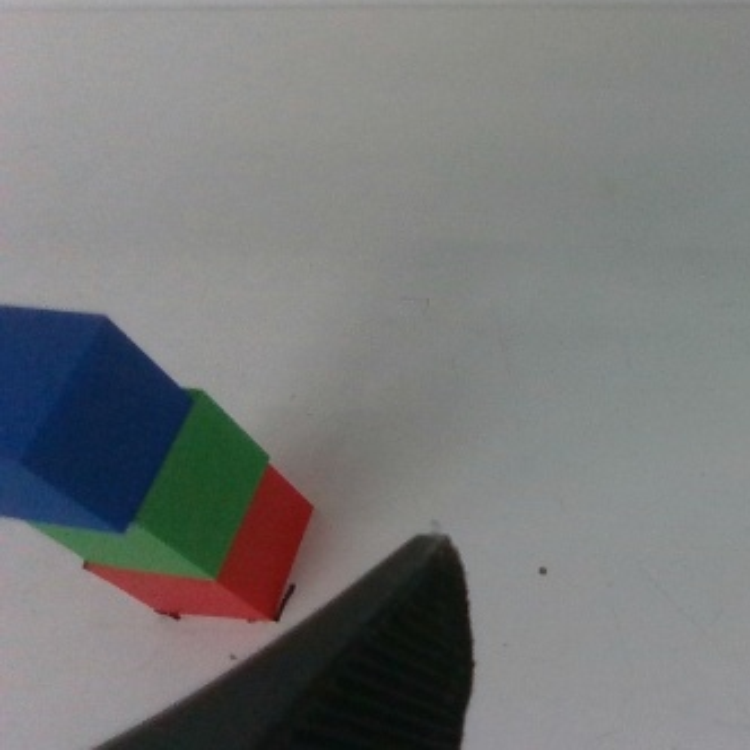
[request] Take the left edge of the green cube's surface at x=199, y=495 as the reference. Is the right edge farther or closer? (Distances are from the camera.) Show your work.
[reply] Normal (right, down, forward): [0.86, 0.09, -0.50]
Result: Farther
